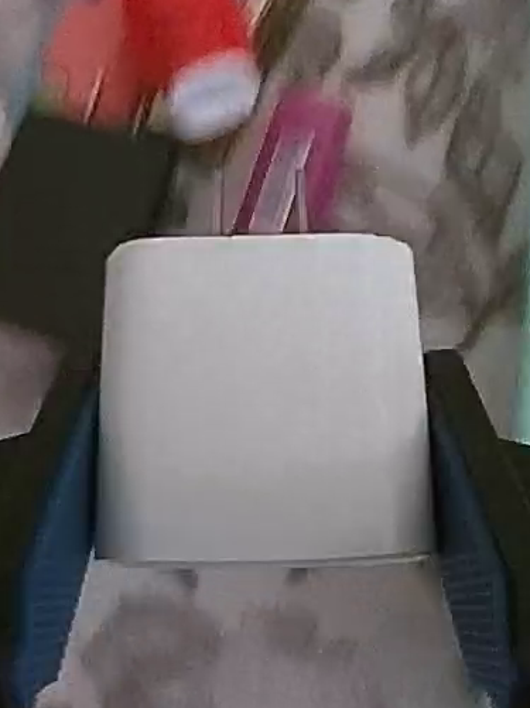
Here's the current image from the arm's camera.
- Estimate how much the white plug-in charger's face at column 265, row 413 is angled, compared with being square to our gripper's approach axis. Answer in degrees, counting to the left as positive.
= -1
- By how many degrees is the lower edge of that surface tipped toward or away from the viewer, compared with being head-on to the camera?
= 5 degrees toward the viewer
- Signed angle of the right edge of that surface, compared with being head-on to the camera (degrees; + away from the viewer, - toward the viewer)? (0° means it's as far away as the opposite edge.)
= 2
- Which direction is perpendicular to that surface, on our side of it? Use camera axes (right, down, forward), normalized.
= x=0.03, y=-0.16, z=-0.99
